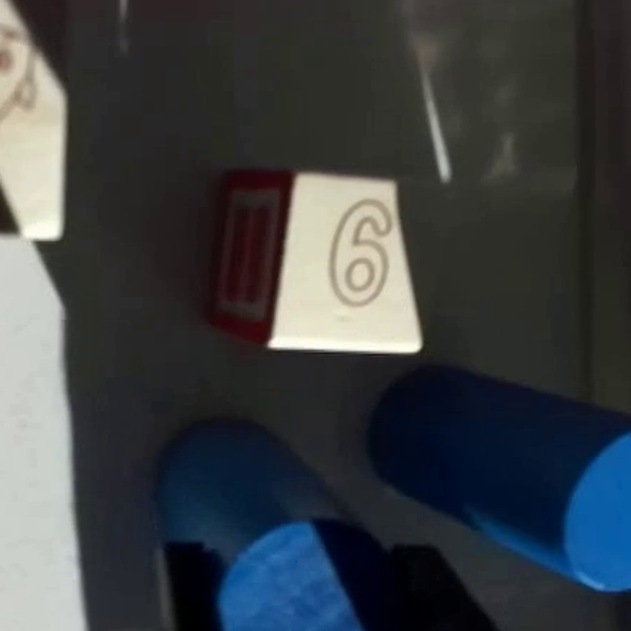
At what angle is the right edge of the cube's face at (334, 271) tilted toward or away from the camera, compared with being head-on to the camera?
29 degrees away
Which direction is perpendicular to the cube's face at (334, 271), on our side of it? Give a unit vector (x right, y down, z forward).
[0.46, 0.12, -0.88]
